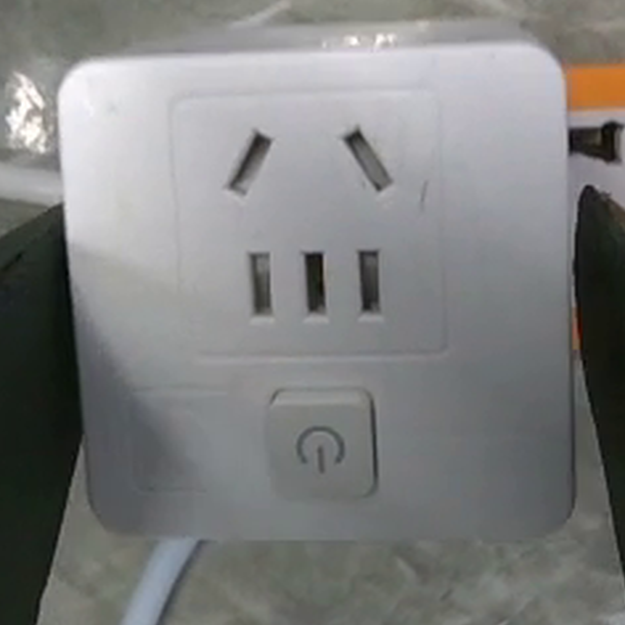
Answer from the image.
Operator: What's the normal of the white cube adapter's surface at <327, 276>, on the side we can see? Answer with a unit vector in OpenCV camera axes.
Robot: x=-0.11, y=0.29, z=-0.95
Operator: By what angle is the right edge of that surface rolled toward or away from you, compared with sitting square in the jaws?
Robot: 2 deg toward me
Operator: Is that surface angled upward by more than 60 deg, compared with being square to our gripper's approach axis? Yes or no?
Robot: no
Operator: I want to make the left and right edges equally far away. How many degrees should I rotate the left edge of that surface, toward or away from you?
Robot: turn it 6 deg toward me
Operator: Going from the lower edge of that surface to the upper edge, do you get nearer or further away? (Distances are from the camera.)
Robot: nearer
